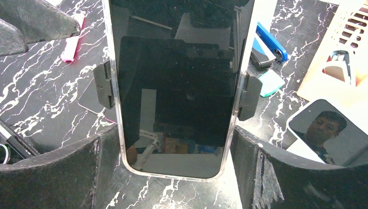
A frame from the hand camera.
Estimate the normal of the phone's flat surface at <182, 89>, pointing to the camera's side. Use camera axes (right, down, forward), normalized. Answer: [-0.09, 0.45, -0.89]
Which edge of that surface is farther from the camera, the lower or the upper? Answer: the lower edge
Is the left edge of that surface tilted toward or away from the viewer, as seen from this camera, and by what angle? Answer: 6 degrees away from the viewer
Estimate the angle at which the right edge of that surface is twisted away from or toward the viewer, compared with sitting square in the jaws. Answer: 6 degrees toward the viewer
